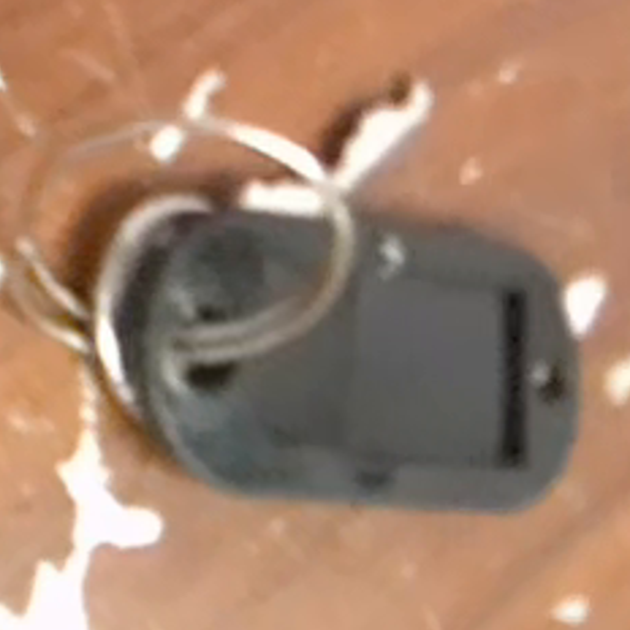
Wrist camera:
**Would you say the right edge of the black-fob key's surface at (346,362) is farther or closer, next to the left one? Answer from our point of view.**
Farther.

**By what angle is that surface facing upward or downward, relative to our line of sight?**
Down by 7 degrees.

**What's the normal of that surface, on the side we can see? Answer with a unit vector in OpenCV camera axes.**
x=0.71, y=0.07, z=-0.70

